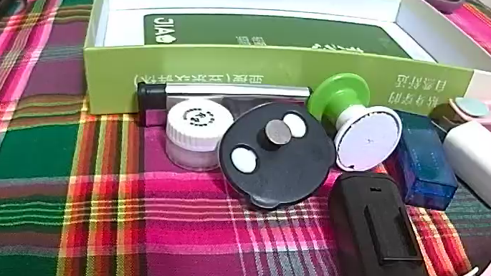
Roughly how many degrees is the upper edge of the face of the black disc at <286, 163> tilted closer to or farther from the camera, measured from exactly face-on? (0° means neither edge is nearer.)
24° farther
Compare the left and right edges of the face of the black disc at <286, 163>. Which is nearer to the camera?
Left
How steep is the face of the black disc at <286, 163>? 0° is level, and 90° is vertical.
27°
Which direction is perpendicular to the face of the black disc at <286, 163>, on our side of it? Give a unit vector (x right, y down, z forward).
(0.19, -0.44, -0.88)
